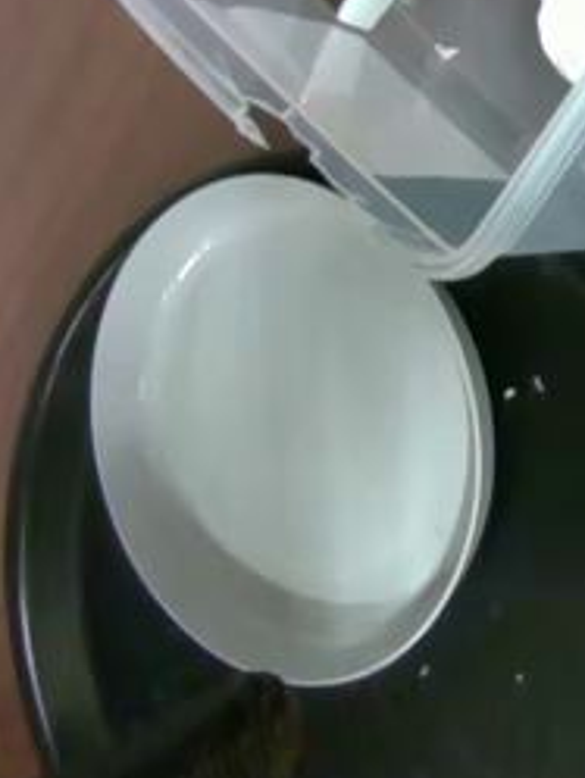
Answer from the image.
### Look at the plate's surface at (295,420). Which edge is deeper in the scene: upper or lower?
lower

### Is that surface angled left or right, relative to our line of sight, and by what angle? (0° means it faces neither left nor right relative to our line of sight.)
left by 46°

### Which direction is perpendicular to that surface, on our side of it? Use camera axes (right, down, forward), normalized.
[-0.71, 0.13, -0.69]

